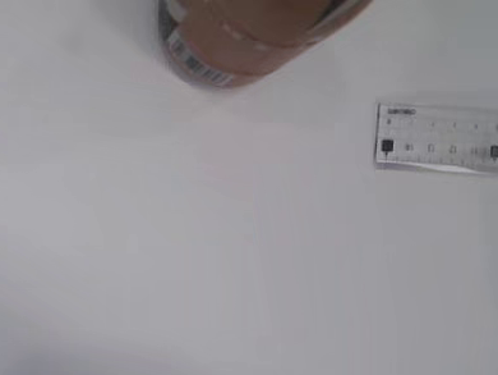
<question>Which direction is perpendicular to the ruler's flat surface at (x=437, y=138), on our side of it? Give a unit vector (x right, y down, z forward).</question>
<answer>(0.38, -0.08, -0.92)</answer>
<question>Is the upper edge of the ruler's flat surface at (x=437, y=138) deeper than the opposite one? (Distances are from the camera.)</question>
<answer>yes</answer>
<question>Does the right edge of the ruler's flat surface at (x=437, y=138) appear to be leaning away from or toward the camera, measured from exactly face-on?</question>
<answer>away</answer>
